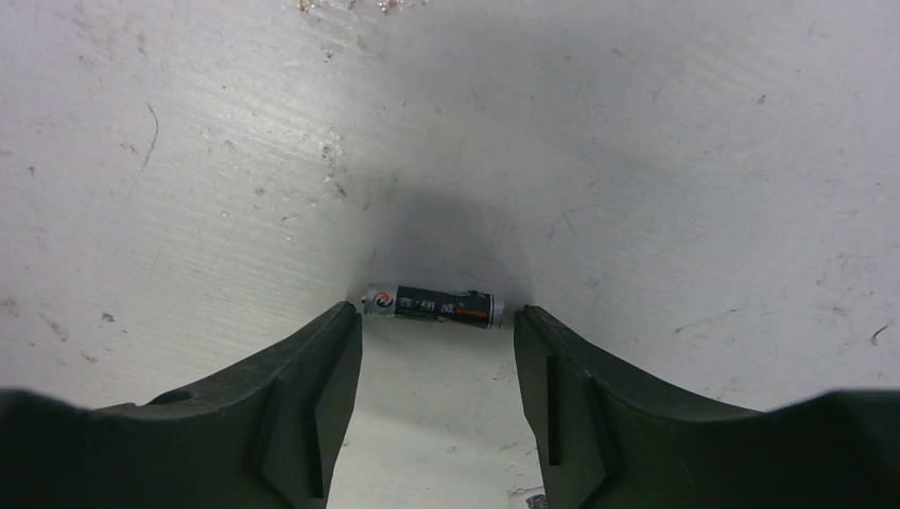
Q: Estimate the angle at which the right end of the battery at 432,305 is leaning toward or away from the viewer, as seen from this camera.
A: 2° toward.
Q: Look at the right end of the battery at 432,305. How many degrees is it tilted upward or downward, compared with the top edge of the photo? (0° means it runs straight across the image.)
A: 6° down.
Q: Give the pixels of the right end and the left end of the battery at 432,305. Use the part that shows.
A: 503,313 and 362,298
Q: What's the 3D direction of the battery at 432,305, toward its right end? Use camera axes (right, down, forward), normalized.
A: (0.99, 0.10, -0.01)
